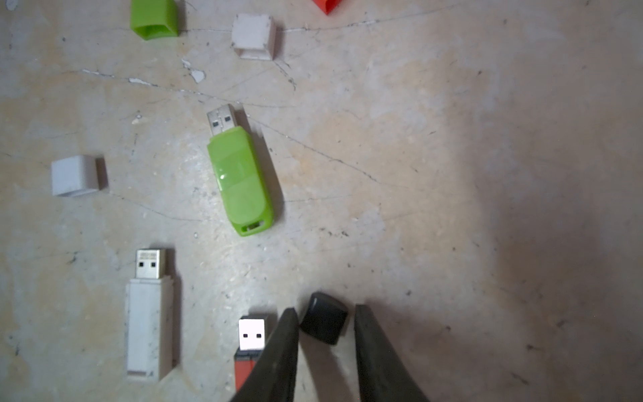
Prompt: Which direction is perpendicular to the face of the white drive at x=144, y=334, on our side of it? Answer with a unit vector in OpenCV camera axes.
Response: x=-0.08, y=-0.04, z=-1.00

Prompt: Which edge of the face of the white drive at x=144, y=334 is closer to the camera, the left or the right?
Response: Right.

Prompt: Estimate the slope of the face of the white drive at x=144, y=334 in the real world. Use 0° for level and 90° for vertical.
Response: 1°.

